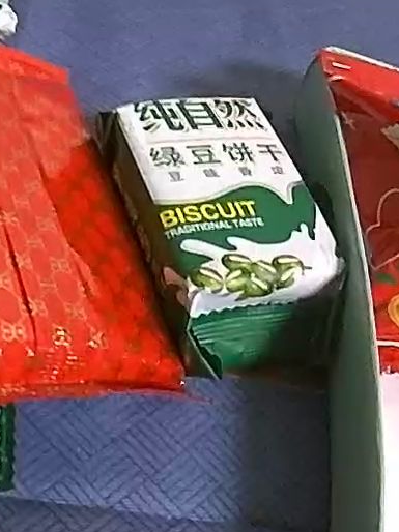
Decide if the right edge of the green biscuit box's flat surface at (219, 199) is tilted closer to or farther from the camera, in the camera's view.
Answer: farther from the camera
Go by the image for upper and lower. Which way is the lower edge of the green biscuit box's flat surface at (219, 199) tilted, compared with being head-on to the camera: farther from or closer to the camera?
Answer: closer to the camera
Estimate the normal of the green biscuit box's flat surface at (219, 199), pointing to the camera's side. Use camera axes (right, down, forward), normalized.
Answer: [0.20, -0.58, -0.79]
